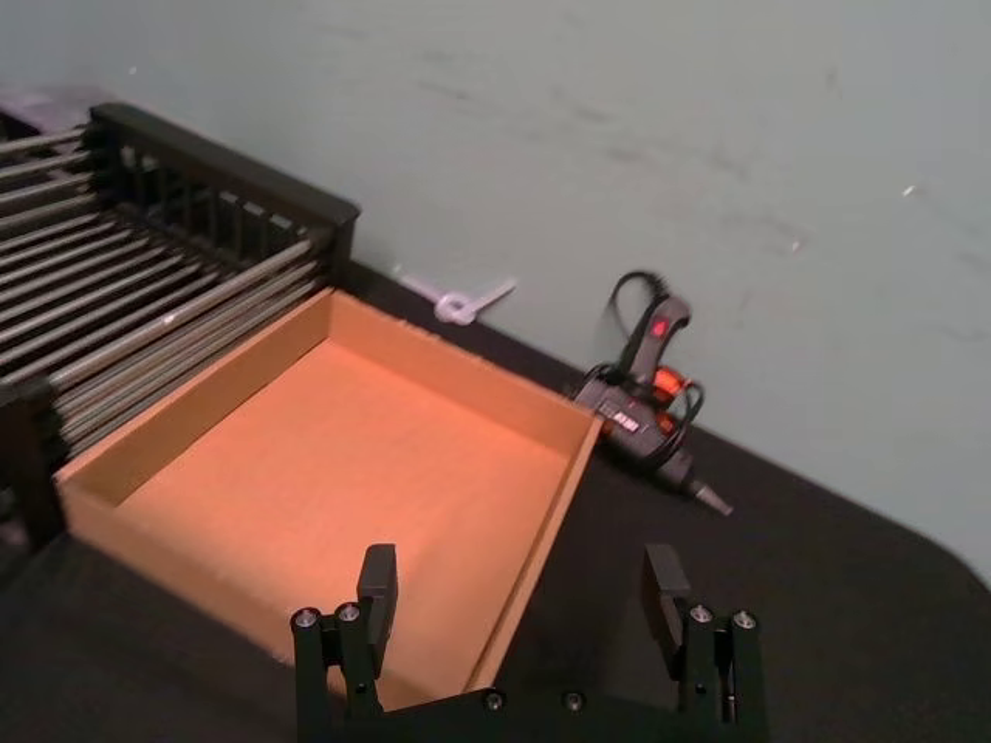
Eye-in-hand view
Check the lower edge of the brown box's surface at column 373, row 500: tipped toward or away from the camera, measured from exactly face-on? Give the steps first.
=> Normal (right, down, forward): x=0.24, y=-0.76, z=-0.60
Result: toward the camera
